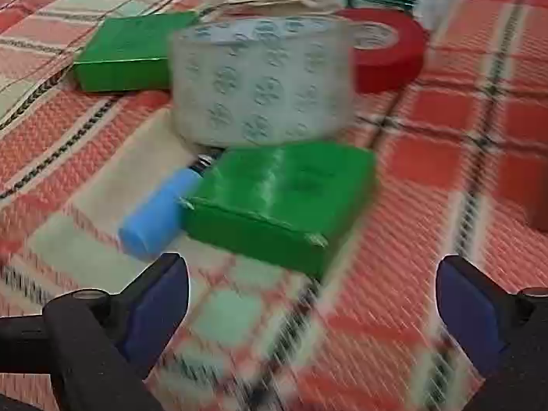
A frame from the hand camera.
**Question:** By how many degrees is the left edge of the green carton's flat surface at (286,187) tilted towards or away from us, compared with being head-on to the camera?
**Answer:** 3° away

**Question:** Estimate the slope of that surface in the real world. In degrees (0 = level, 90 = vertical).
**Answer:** 0°

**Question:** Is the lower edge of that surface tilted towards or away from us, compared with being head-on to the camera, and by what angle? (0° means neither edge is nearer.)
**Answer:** 51° towards

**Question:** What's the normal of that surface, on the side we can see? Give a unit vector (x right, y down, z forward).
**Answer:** [-0.05, -0.76, -0.65]

